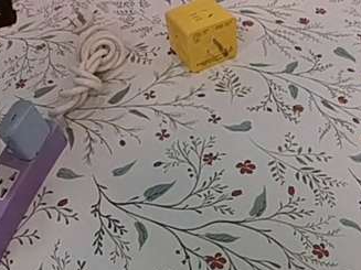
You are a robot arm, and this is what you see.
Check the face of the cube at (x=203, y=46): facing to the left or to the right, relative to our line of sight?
right
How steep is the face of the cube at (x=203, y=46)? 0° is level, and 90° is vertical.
89 degrees
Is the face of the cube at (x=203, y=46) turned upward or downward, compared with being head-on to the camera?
down
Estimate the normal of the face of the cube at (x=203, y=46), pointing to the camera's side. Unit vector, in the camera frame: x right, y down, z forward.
(0.44, 0.64, -0.63)
